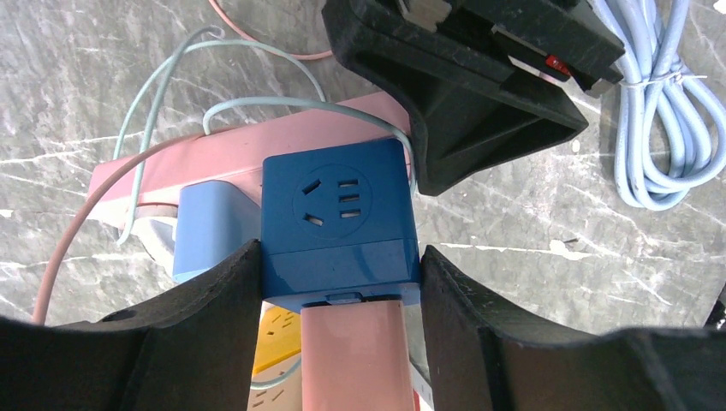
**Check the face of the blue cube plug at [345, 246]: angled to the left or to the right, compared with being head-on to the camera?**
left

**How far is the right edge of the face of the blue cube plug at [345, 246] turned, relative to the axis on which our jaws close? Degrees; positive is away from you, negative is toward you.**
-7

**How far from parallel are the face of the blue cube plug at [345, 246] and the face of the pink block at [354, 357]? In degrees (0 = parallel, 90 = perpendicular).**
14 deg

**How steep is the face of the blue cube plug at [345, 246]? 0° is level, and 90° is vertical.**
44 deg

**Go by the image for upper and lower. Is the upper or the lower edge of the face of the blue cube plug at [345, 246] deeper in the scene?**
upper

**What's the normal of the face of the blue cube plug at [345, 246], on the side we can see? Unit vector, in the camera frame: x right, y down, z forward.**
x=-0.12, y=-0.37, z=-0.92

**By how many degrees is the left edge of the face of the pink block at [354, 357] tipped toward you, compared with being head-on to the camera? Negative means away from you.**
-4

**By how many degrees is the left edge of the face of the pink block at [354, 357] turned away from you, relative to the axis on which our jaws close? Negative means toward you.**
3

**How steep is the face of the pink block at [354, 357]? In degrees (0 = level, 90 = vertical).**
31 deg

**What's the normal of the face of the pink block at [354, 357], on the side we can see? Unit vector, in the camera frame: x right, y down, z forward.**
x=-0.05, y=-0.14, z=-0.99

